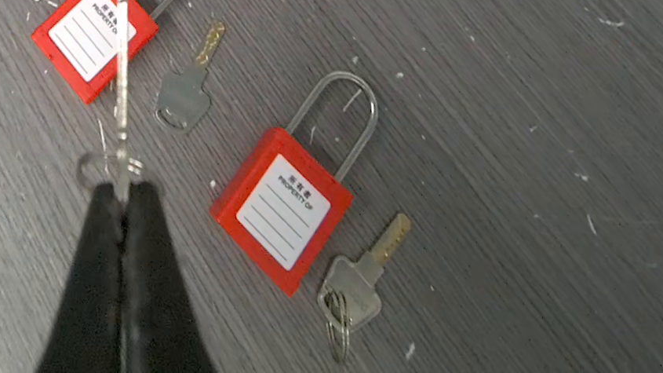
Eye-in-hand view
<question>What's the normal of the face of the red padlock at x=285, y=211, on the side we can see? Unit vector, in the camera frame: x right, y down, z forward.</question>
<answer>(0.35, 0.10, -0.93)</answer>
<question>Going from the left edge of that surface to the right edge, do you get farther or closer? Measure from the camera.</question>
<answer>Farther</answer>
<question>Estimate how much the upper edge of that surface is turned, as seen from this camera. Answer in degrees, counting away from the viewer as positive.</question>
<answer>-8</answer>
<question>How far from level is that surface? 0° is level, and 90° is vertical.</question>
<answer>0°</answer>
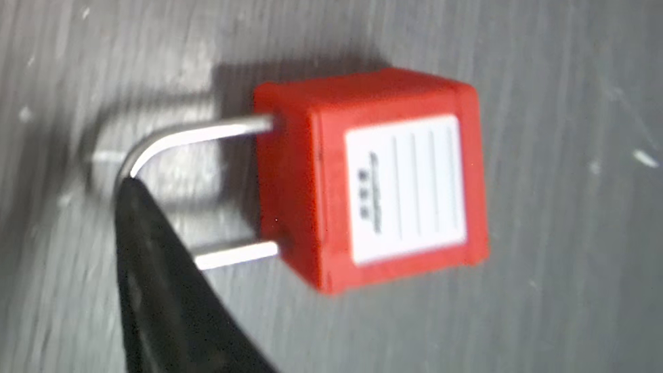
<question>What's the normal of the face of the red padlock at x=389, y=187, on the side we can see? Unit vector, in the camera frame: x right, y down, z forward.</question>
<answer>(0.65, 0.32, -0.69)</answer>
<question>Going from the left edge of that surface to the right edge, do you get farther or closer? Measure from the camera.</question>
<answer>Farther</answer>
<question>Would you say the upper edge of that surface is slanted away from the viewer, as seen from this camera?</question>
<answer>No</answer>
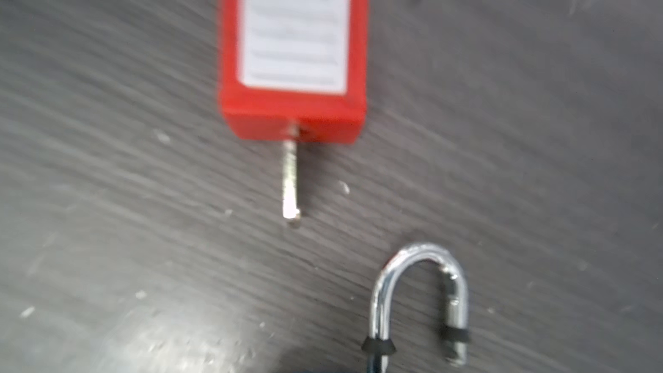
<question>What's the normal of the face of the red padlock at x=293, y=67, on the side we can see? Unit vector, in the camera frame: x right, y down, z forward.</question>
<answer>(0.06, -0.13, -0.99)</answer>
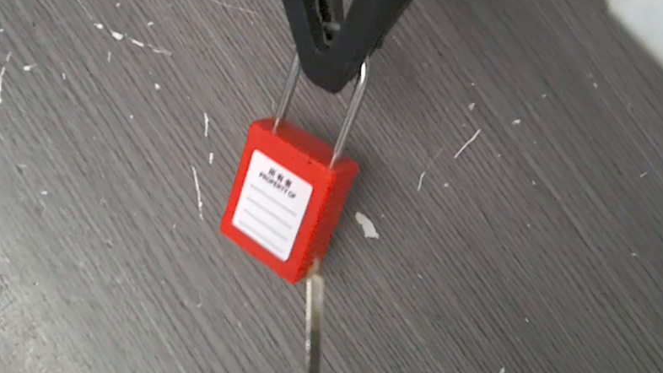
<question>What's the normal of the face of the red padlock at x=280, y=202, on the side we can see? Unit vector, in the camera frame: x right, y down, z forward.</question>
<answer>(-0.31, 0.11, -0.94)</answer>
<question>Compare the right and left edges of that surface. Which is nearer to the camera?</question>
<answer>Right</answer>
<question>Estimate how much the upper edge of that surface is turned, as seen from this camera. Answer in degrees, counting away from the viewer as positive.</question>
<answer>-8</answer>
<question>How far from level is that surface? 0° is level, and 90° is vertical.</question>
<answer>28°</answer>
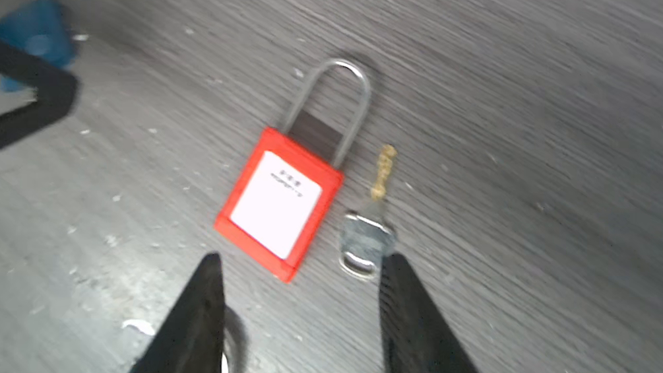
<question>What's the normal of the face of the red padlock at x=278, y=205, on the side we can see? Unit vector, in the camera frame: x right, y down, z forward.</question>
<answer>(-0.11, 0.07, -0.99)</answer>
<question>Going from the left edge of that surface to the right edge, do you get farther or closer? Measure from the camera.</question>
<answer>Closer</answer>
